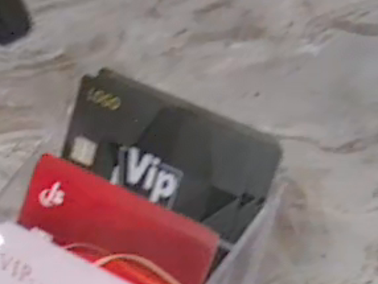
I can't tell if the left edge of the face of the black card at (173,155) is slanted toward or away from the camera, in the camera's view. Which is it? Away from the camera.
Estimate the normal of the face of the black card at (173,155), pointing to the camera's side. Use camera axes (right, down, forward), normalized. x=-0.43, y=-0.08, z=-0.90
